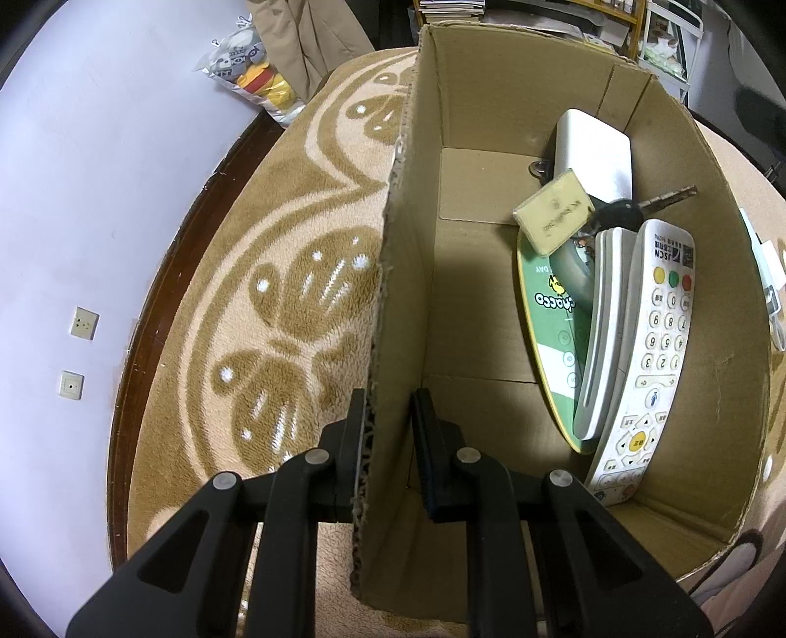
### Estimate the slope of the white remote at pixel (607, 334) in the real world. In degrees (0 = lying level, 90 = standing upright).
22 degrees.

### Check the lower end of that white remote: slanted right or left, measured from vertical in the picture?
Left.

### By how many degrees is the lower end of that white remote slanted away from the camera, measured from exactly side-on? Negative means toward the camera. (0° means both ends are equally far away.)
5

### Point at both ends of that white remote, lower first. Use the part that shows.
(583, 439) and (613, 227)

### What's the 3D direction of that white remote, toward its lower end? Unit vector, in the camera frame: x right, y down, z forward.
[-0.08, 0.99, 0.11]

